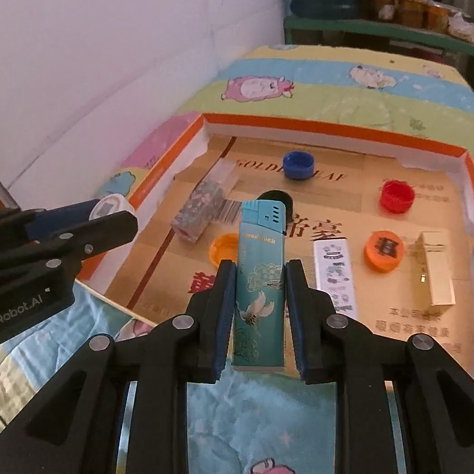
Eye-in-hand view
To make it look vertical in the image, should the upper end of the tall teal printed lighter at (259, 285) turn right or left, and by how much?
turn it left by 1 degree
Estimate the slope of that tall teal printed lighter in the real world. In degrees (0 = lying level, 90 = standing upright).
10 degrees
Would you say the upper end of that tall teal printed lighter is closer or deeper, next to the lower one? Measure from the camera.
deeper
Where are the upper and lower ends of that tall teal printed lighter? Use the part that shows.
(261, 200) and (258, 370)
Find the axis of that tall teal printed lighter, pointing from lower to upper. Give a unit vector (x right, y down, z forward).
x=0.06, y=-0.90, z=0.44
